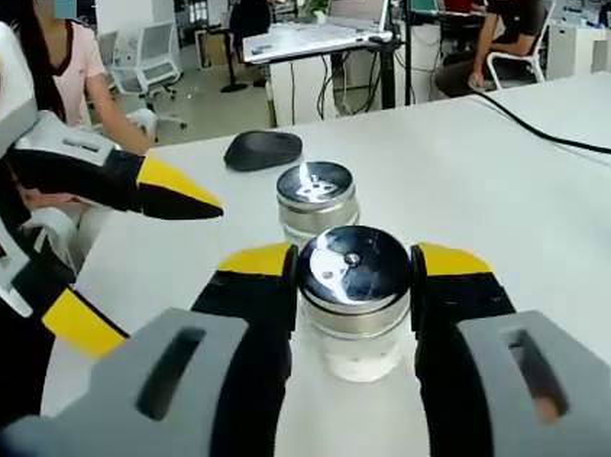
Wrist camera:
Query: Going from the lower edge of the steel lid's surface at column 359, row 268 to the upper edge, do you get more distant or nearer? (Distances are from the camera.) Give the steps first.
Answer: Normal (right, down, forward): [-0.04, -0.76, -0.65]
Result: More distant
